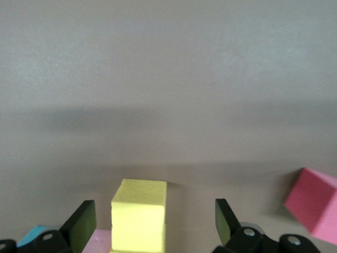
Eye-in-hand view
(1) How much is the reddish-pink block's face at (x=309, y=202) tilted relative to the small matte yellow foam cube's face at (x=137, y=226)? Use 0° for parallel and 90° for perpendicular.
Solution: 89 degrees
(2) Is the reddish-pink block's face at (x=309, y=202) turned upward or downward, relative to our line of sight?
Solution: up
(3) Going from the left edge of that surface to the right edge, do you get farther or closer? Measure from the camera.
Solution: closer
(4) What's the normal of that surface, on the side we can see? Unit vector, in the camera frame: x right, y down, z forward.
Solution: (-0.94, -0.33, -0.02)
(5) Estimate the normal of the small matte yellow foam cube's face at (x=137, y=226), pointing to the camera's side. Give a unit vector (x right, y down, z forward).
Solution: (-0.04, 0.20, -0.98)
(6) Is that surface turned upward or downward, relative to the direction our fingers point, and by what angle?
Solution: 5 degrees down
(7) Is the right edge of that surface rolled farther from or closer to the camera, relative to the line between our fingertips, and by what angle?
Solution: 2 degrees closer
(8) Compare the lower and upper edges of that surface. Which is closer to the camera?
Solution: upper
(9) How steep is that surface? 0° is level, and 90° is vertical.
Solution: 1 degree
